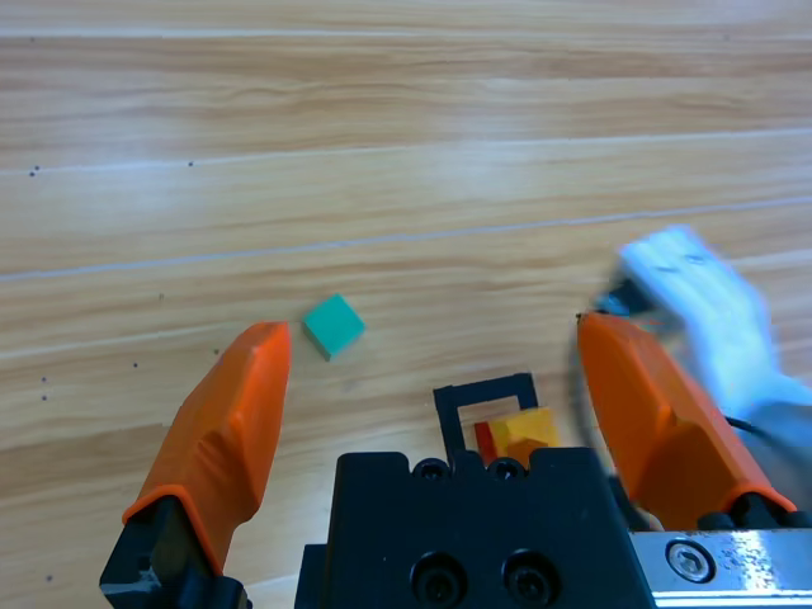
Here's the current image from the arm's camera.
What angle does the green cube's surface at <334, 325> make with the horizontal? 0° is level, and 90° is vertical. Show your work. Normal (right, down, forward): x=0.19, y=-0.27, z=-0.94
Up: x=0.20, y=-0.26, z=-0.95
Result: 1°.
